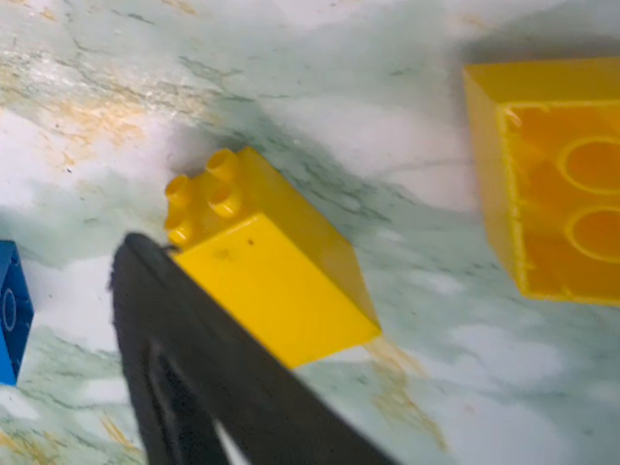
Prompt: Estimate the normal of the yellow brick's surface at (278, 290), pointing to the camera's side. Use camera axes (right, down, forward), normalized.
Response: [0.09, 0.58, -0.81]

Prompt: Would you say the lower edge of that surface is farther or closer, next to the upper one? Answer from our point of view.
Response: Farther

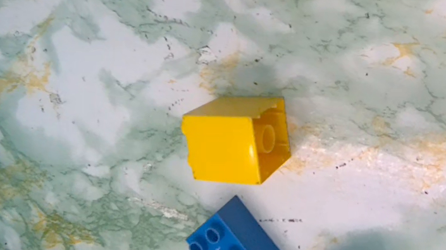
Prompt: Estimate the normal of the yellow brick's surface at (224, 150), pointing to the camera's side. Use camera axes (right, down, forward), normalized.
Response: [-0.56, 0.31, -0.77]

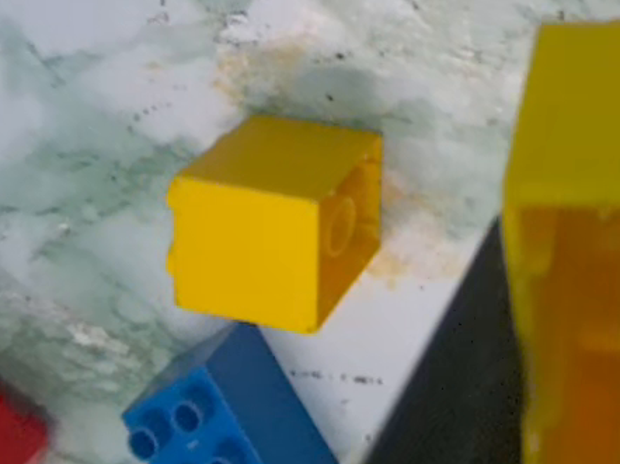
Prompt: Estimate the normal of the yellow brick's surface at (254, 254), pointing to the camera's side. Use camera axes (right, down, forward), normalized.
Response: [-0.48, 0.47, -0.74]

